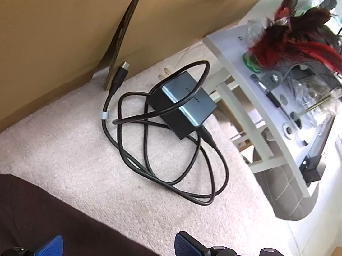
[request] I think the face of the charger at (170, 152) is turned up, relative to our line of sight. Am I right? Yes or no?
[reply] Yes.
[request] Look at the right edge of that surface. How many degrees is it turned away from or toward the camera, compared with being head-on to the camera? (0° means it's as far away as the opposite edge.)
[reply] Away by 25 degrees.
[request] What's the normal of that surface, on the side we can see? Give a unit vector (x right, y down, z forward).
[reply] [0.40, -0.35, -0.85]
